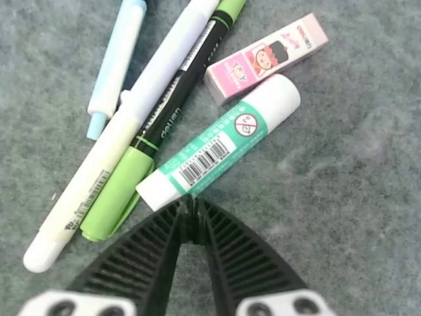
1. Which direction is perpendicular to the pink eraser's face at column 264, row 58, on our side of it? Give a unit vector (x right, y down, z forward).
[0.19, -0.05, -0.98]
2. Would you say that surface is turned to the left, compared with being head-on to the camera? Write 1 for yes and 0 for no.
0
